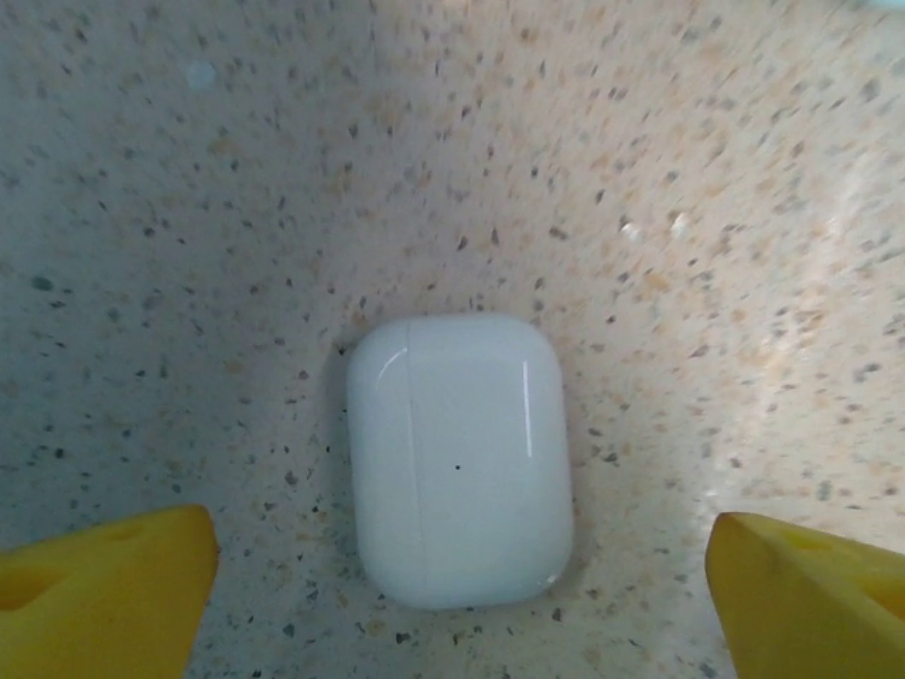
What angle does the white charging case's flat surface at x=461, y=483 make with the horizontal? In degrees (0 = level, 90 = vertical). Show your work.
Normal (right, down, forward): (0.00, -0.08, -1.00)
Up: (-0.06, -0.03, -1.00)
Result: 5 degrees
